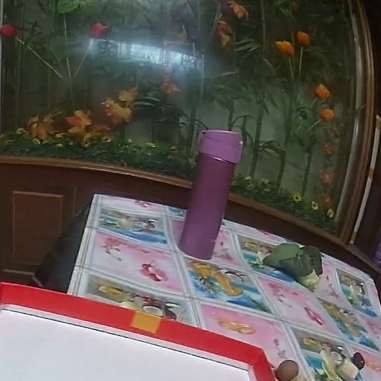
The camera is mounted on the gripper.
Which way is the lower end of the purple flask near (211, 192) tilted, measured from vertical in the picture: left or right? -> left
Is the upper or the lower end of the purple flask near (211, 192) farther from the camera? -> lower
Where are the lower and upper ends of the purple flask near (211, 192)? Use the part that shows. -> (194, 257) and (223, 127)
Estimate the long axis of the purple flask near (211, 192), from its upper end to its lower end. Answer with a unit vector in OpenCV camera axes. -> x=-0.25, y=0.96, z=0.16
